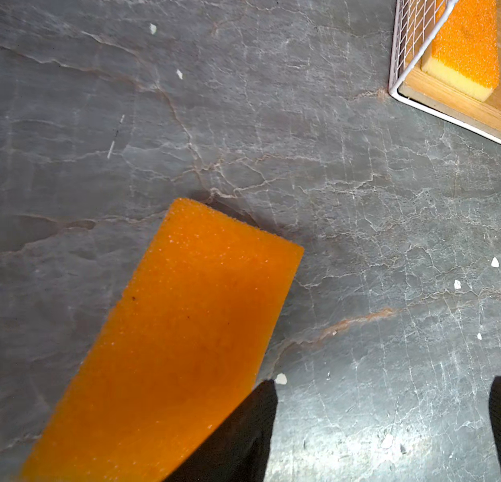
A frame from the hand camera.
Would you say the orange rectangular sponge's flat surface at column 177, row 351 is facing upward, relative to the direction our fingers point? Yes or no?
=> yes
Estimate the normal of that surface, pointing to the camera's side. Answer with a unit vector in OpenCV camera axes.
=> (-0.01, -0.19, -0.98)
